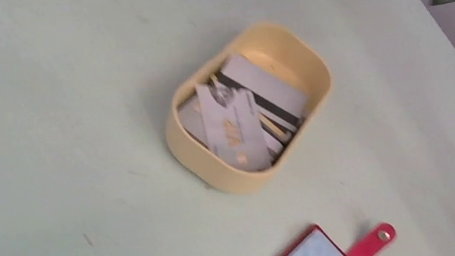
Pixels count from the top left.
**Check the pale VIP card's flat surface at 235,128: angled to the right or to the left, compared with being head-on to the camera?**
To the right.

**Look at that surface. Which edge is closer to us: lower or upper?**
The lower edge.

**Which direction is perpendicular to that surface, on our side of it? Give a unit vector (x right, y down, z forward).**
x=0.33, y=-0.57, z=-0.75

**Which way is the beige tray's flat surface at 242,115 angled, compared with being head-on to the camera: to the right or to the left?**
To the right.

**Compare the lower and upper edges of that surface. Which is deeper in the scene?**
The upper edge.

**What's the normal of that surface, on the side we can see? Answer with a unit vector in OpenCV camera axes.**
x=0.34, y=-0.58, z=-0.74

